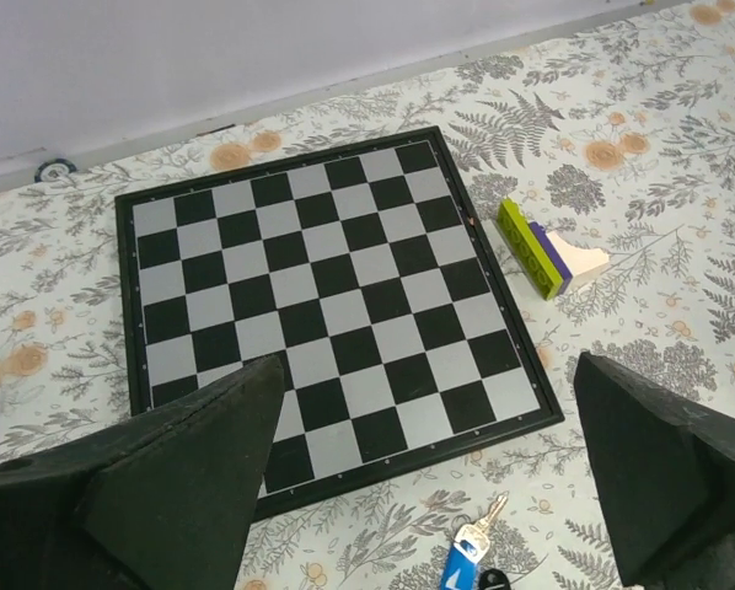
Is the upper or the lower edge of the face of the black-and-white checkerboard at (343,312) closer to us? The lower edge
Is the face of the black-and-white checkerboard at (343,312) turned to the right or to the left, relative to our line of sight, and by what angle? To the left by 7 degrees
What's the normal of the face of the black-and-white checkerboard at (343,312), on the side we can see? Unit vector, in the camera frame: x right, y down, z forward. x=-0.07, y=-0.45, z=-0.89
